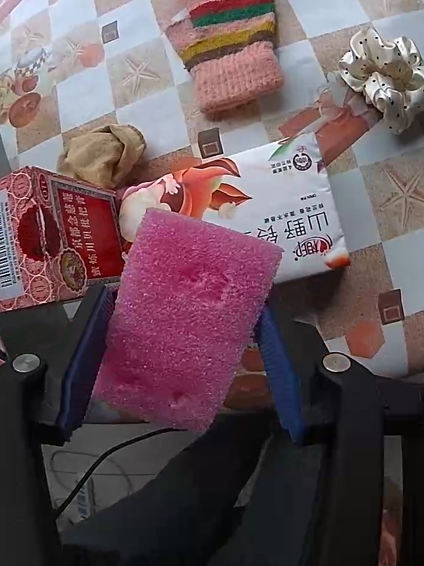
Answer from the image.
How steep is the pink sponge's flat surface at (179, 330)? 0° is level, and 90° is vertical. 13 degrees
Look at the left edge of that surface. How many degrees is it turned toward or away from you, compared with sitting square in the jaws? Away by 7 degrees
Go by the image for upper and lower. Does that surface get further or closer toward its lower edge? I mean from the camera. Further
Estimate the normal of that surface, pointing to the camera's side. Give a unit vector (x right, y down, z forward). [-0.04, 0.19, -0.98]
